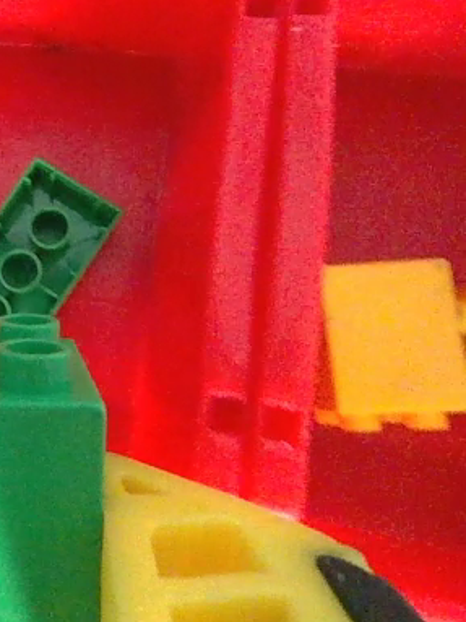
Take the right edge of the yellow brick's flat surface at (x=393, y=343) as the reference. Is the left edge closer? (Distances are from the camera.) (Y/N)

Y

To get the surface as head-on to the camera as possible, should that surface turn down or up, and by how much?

0°.

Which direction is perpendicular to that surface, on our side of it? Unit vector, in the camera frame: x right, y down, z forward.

[0.26, -0.04, -0.96]

